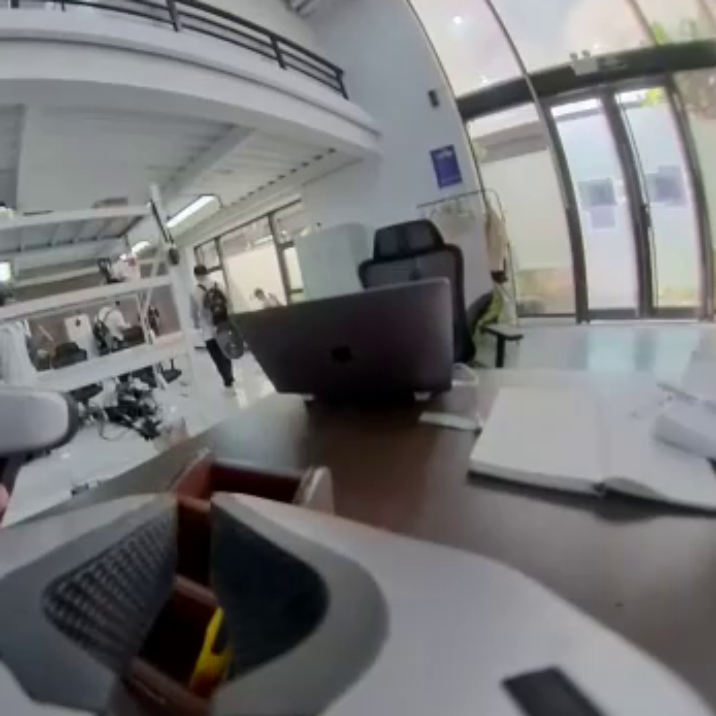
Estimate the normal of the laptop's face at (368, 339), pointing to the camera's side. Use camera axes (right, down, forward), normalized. (-0.09, 0.80, -0.60)
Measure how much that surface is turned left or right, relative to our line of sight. 5° left
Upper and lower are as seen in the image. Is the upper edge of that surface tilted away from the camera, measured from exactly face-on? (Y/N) N
